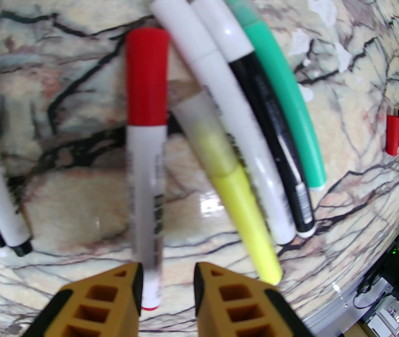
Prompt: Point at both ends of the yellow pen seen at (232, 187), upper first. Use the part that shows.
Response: (180, 90) and (274, 285)

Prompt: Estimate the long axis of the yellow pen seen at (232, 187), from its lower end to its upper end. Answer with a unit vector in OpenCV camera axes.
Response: x=-0.46, y=-0.82, z=-0.33

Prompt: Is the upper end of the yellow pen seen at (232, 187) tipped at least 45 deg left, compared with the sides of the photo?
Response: no

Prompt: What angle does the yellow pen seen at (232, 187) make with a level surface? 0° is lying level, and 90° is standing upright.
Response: 3 deg

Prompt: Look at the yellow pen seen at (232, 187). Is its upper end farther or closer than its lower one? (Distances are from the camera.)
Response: closer

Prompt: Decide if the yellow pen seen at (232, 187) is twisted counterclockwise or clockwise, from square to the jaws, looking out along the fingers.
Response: counterclockwise

